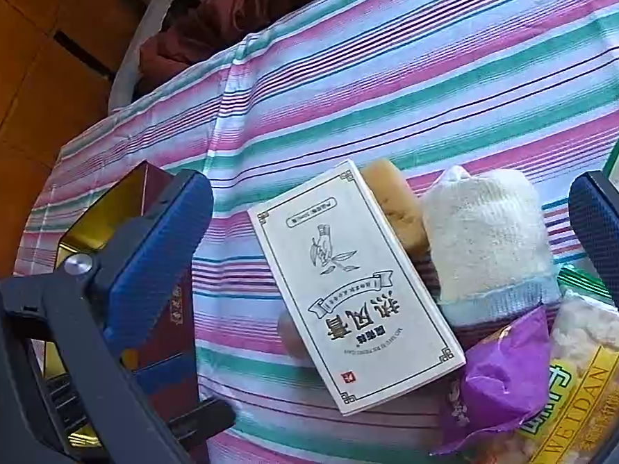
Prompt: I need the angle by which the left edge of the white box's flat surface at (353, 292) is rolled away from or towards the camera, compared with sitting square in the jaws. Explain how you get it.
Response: Normal (right, down, forward): [-0.35, -0.16, -0.92]
Line between the fingertips: [0.98, 0.04, -0.18]
Result: away by 11°

